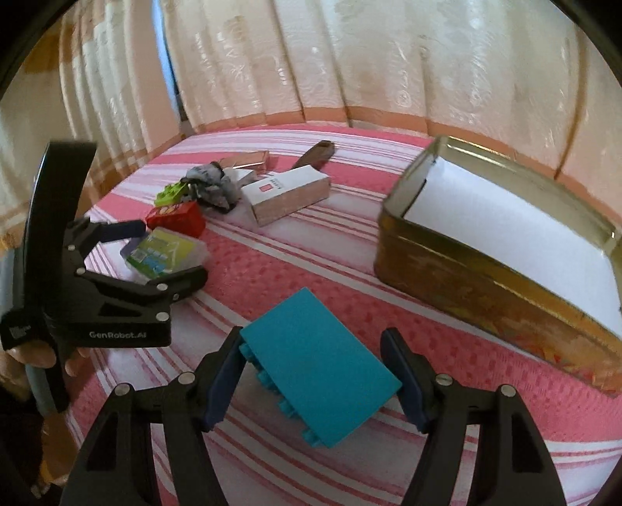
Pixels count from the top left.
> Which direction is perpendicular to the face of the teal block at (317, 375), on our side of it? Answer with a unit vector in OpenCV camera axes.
[-0.06, -0.68, -0.73]
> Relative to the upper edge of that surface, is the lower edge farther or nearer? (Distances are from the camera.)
Nearer
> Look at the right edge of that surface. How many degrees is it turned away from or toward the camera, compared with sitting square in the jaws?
Toward the camera by 3°
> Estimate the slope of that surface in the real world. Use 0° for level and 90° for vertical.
4°
